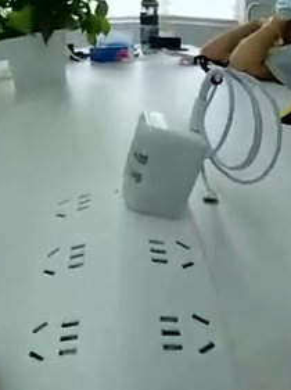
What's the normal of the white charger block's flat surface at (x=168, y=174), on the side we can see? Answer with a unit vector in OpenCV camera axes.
x=0.09, y=0.46, z=-0.88
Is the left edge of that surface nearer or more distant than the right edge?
Nearer
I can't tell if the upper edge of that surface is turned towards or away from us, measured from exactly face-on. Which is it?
Towards us
